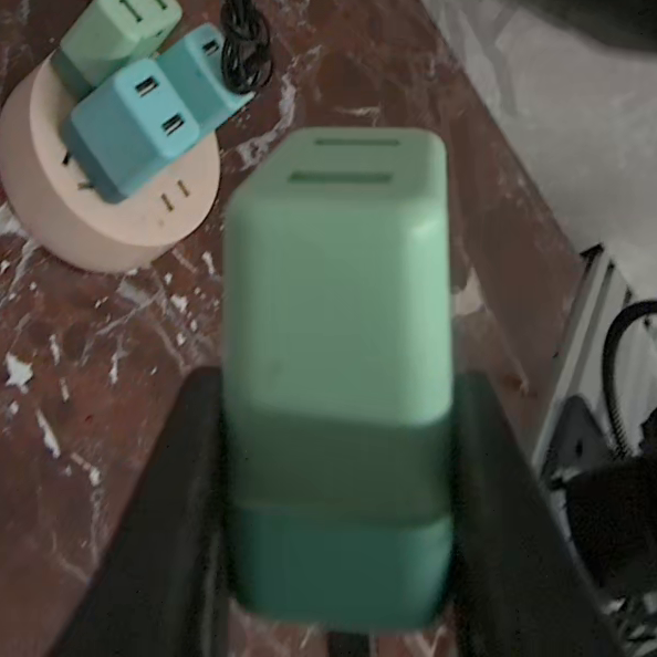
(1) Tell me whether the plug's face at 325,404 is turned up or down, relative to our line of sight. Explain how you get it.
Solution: Normal (right, down, forward): (-0.13, 0.31, -0.94)
Result: Down
